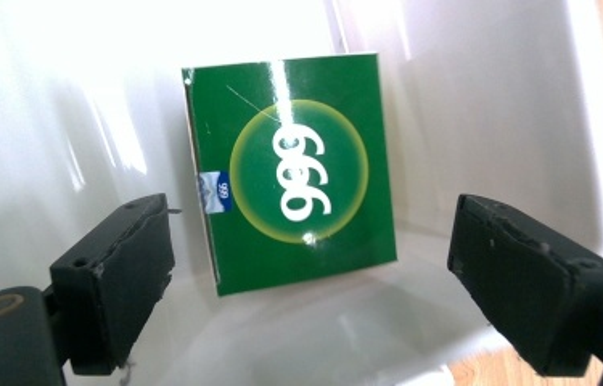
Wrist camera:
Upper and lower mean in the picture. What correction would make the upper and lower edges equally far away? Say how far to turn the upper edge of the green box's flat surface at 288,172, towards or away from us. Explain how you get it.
Normal (right, down, forward): (0.25, 0.09, -0.97)
Result: Turn it 2 degrees away from us
